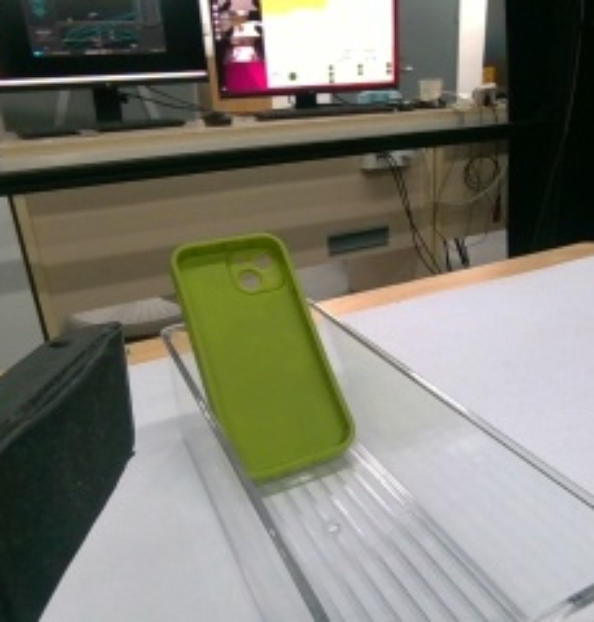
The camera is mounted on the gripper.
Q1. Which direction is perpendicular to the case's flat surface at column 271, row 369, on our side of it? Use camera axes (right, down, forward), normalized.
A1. x=0.15, y=-0.46, z=-0.87

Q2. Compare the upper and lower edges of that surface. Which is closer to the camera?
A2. Lower.

